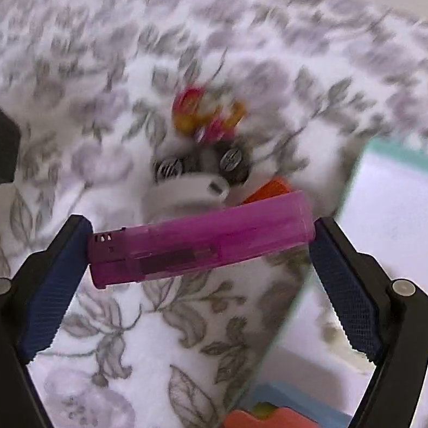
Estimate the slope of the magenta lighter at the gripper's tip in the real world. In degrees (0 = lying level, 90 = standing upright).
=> 5°
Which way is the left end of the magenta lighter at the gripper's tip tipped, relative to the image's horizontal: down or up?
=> Down
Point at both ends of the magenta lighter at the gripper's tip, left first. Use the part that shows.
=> (88, 264) and (311, 212)
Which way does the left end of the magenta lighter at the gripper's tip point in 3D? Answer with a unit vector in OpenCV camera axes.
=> [-0.97, 0.24, -0.04]
